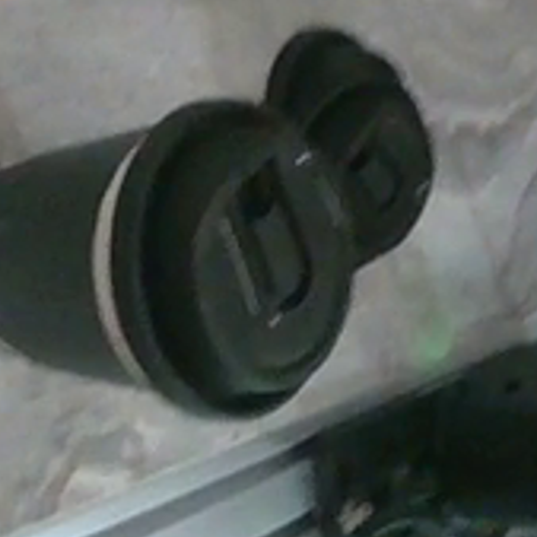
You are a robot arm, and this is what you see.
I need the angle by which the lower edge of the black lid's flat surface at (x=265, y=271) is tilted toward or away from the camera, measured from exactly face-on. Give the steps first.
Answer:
Normal (right, down, forward): (0.77, 0.05, -0.63)
Result: 4° away.
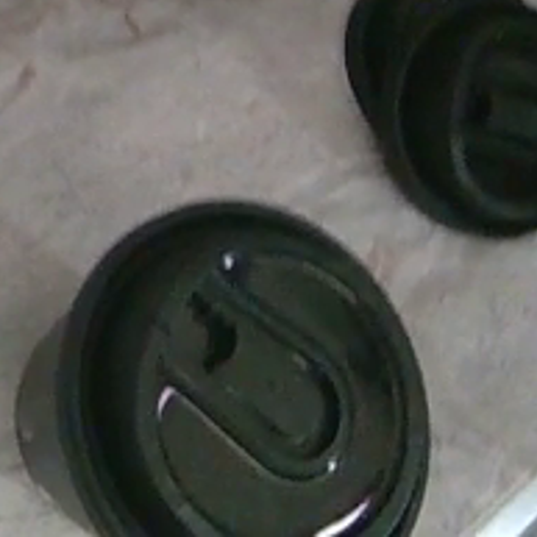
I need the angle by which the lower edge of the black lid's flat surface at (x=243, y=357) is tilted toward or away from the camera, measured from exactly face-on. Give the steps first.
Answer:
Normal (right, down, forward): (0.46, -0.15, -0.88)
Result: 5° toward.
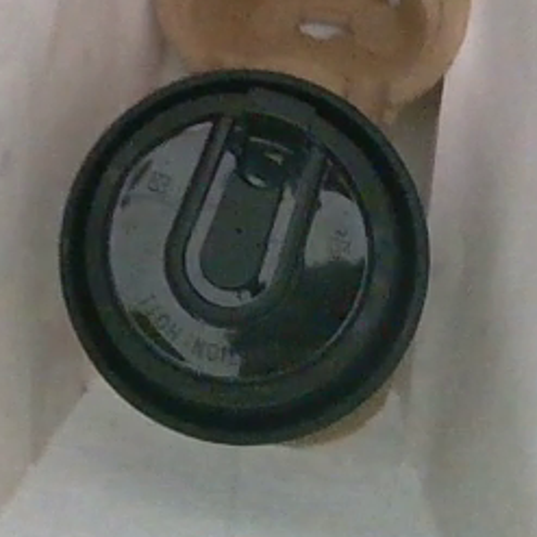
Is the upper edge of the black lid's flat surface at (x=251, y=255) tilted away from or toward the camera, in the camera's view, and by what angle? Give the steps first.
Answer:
Normal (right, down, forward): (-0.11, 0.01, -0.99)
Result: 0°.
